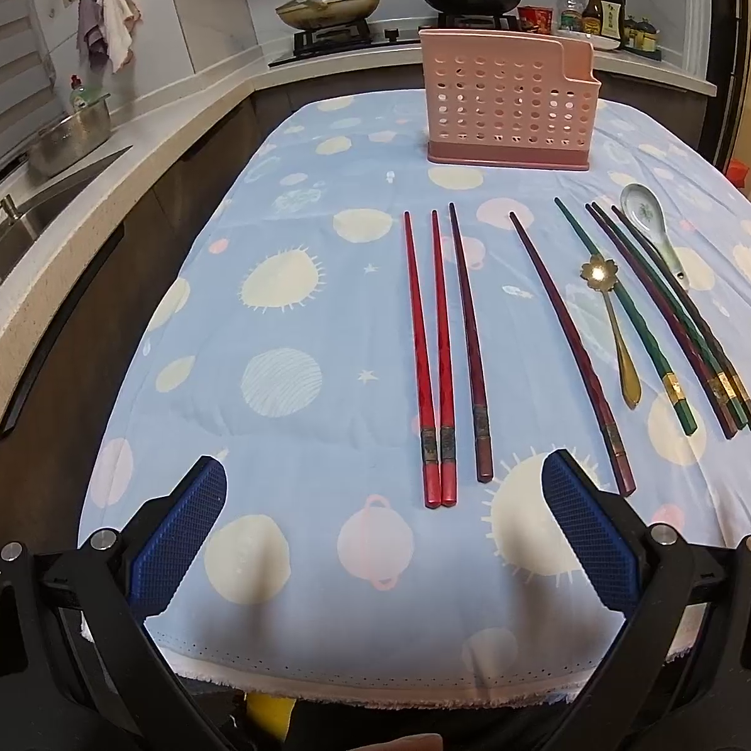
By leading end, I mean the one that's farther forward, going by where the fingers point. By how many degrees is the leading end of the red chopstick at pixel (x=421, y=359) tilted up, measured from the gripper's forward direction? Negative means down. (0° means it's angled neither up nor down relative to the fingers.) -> 35
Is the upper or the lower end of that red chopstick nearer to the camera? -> the lower end
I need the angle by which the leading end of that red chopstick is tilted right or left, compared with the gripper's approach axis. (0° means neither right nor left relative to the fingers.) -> 0 degrees
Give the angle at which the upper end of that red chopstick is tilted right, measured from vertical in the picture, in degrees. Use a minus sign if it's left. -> -5
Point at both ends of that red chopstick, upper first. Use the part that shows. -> (x=406, y=211) and (x=433, y=507)
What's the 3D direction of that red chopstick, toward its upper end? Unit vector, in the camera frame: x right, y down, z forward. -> (0.00, -0.82, 0.57)
